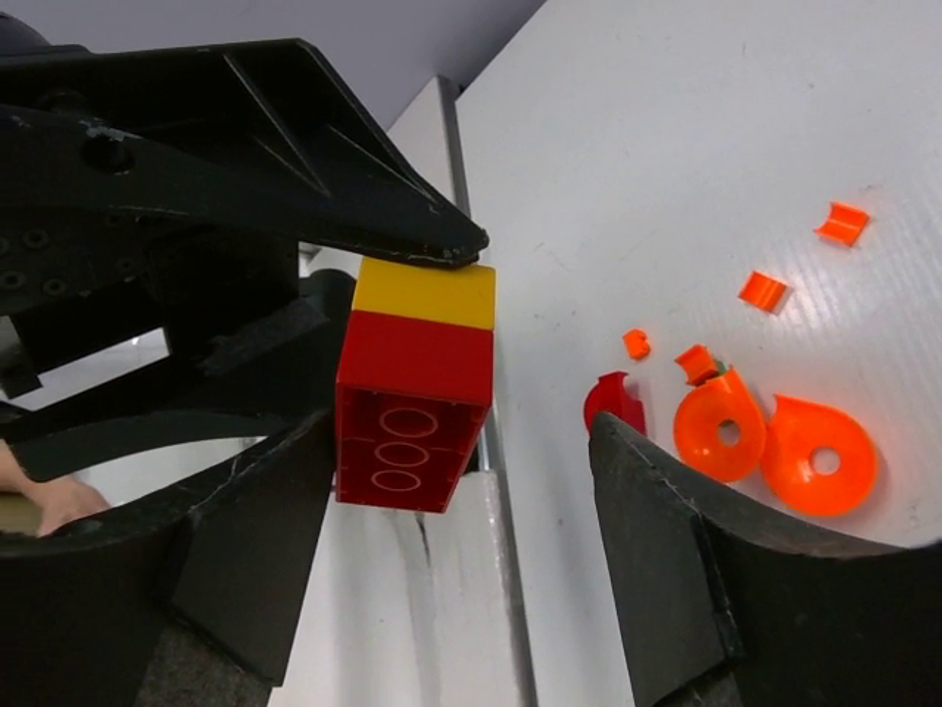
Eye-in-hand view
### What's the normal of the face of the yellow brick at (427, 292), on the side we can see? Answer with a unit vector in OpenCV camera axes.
x=0.14, y=-0.62, z=-0.78

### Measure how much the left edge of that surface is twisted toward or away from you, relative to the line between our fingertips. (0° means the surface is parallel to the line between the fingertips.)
toward by 10°

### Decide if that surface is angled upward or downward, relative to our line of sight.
up

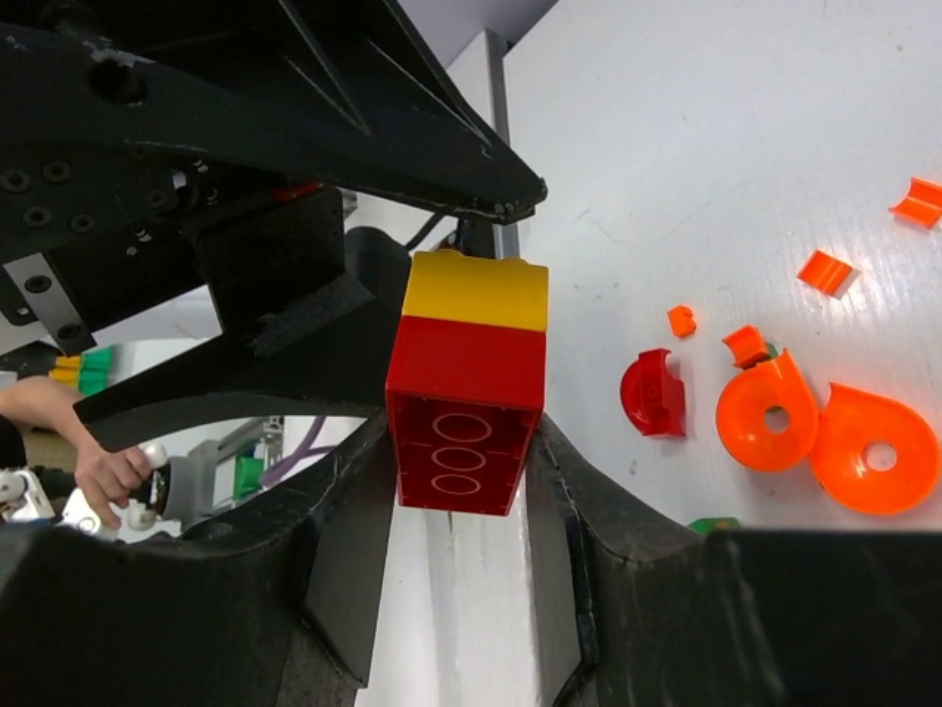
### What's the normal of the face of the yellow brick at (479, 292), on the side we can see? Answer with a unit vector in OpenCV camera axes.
x=-0.02, y=-0.54, z=-0.84

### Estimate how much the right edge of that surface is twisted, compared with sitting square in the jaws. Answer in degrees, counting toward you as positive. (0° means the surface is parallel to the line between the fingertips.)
-1

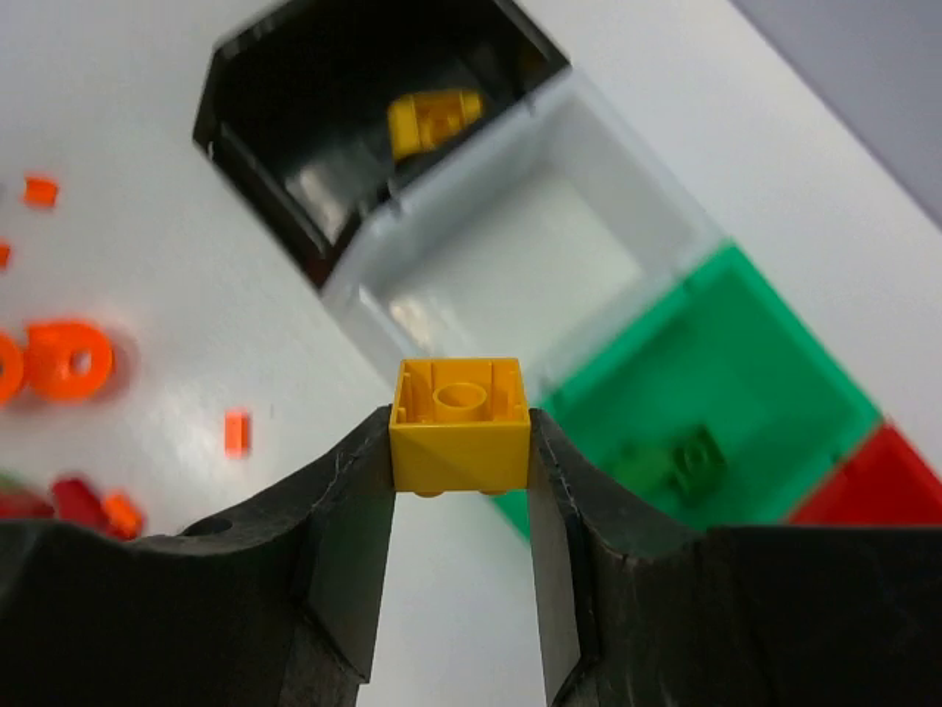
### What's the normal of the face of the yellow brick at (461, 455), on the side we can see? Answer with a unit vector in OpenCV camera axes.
x=0.02, y=0.48, z=-0.87

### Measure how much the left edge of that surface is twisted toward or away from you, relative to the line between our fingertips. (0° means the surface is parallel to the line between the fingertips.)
toward by 3°

